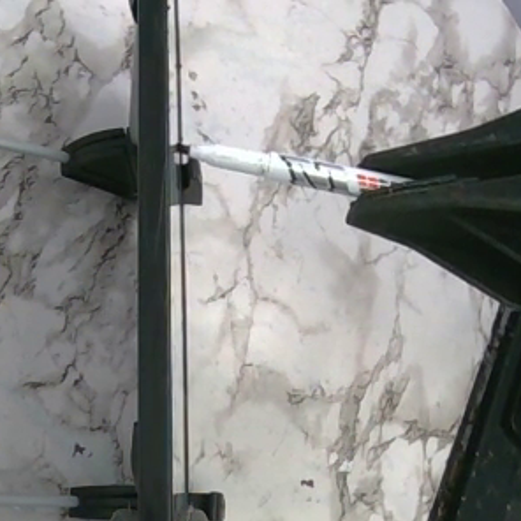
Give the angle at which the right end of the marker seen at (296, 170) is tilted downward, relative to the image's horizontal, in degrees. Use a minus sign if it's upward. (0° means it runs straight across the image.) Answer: 10
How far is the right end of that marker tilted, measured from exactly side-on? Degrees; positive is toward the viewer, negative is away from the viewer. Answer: -9
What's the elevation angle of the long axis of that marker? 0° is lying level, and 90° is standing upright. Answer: 29 degrees
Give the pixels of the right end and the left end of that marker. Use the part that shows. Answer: (408, 190) and (186, 151)
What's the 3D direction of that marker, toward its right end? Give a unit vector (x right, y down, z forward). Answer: x=0.98, y=0.16, z=0.13
